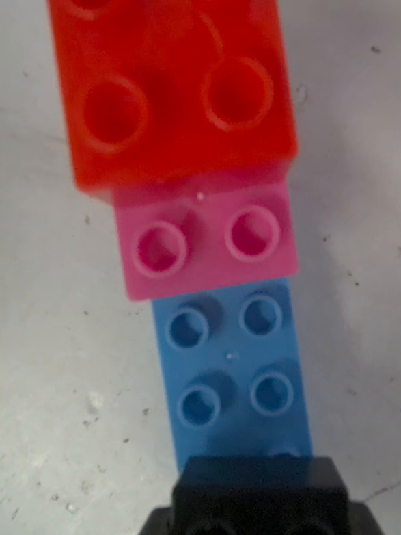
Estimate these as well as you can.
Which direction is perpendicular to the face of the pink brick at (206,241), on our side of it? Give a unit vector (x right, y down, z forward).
(-0.13, 0.03, -0.99)

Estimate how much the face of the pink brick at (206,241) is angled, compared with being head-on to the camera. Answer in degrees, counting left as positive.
6

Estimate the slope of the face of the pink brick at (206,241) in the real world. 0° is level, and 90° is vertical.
4 degrees

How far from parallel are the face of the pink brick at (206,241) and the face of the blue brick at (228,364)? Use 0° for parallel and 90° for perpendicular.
4 degrees

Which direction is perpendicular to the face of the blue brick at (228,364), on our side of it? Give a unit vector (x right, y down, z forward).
(-0.11, -0.04, -0.99)

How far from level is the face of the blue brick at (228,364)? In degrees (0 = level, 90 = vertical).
5 degrees

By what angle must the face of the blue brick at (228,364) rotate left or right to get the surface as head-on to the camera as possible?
turn it right by 3 degrees

